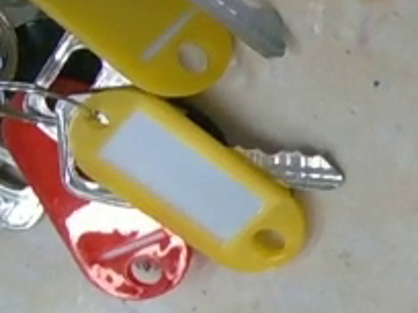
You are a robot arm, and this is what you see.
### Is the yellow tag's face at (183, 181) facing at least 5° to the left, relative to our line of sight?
yes

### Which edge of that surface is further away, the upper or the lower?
the lower edge

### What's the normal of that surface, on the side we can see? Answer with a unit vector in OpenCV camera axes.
(-0.29, 0.38, -0.88)

